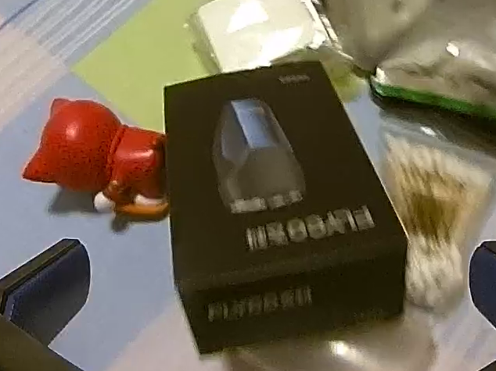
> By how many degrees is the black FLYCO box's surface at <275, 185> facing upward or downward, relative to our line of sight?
46 degrees up
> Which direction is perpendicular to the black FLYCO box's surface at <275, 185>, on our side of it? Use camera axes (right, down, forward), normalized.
x=-0.15, y=-0.72, z=-0.68
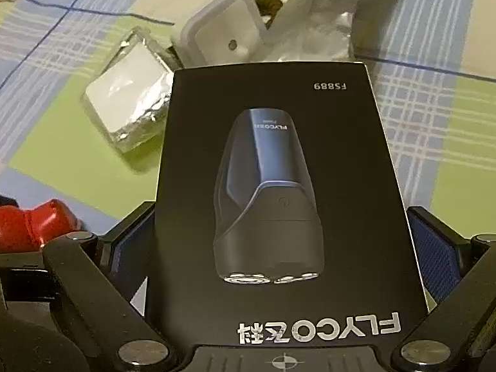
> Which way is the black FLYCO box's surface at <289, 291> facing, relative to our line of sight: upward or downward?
Up
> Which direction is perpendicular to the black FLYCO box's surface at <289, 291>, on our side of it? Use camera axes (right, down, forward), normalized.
x=-0.10, y=-0.60, z=-0.79
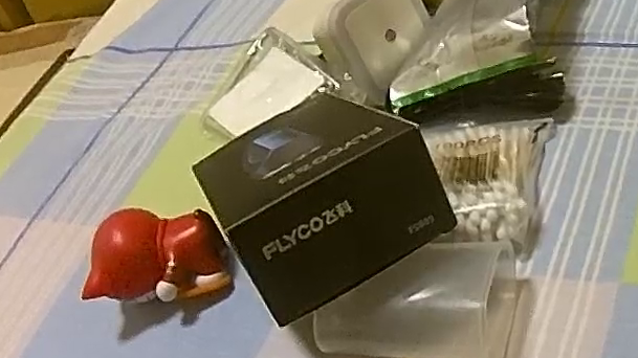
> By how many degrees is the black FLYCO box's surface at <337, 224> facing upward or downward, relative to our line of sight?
13 degrees down
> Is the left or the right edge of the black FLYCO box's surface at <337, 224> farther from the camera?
Right
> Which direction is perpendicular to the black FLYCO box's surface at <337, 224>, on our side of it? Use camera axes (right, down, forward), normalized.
x=0.20, y=0.16, z=-0.97
